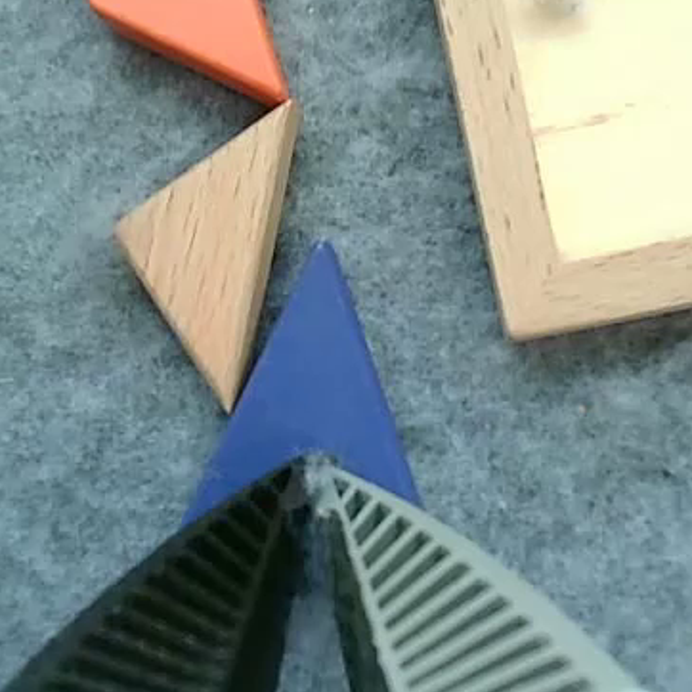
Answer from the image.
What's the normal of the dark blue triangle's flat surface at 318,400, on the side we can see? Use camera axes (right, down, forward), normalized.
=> x=-0.13, y=-0.06, z=-0.99
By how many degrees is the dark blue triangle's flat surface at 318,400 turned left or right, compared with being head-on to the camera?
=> 9 deg left
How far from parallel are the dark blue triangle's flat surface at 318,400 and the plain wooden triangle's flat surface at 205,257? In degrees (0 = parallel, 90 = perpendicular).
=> 0 deg
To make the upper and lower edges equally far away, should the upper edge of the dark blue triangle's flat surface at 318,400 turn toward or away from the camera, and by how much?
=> 0 deg
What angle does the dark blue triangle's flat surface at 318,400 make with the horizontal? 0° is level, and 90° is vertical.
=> 1 deg
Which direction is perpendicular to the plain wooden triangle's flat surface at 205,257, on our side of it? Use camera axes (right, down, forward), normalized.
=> x=-0.13, y=-0.06, z=-0.99
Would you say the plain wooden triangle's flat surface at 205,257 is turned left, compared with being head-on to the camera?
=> Yes
